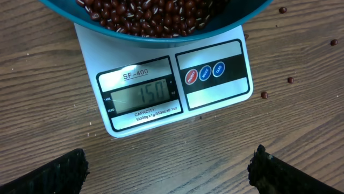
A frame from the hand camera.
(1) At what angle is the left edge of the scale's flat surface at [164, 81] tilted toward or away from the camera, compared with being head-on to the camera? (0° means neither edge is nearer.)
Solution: Toward the camera by 6°.
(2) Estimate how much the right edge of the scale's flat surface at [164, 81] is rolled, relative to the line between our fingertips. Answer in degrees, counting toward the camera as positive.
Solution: -9
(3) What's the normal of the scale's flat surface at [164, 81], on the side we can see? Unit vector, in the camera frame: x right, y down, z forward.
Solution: x=0.15, y=0.10, z=-0.98
